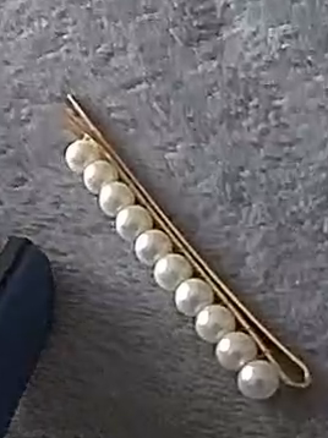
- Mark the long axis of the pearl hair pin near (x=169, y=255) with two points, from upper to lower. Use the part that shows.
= (x=55, y=104) and (x=291, y=399)
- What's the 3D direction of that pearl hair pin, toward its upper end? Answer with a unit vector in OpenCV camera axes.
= x=-0.55, y=-0.68, z=0.48
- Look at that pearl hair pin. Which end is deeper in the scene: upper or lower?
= Upper
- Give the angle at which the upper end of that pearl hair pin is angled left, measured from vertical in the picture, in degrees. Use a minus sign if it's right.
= 39
